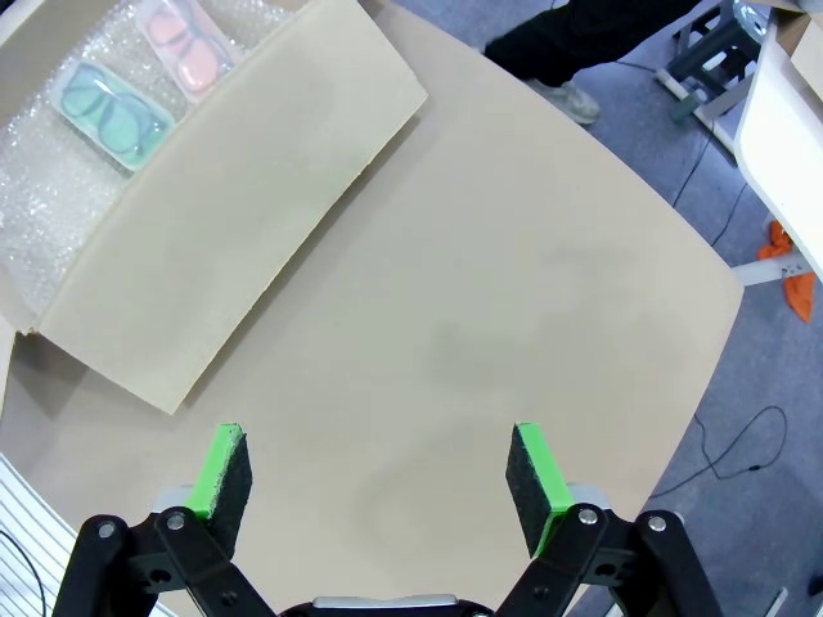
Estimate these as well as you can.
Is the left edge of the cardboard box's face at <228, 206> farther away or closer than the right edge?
closer
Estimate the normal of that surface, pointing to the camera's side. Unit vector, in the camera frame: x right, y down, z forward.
x=0.60, y=0.29, z=-0.75
